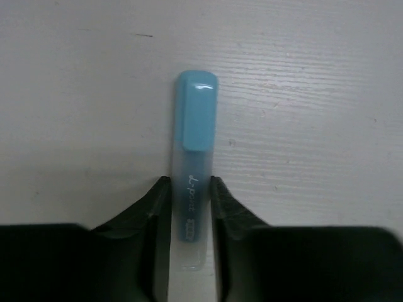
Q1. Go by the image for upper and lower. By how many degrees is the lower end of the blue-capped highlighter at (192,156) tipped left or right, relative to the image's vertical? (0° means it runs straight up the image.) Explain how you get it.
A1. Ends: lower (189,242); upper (196,70)
Result: 2 deg left

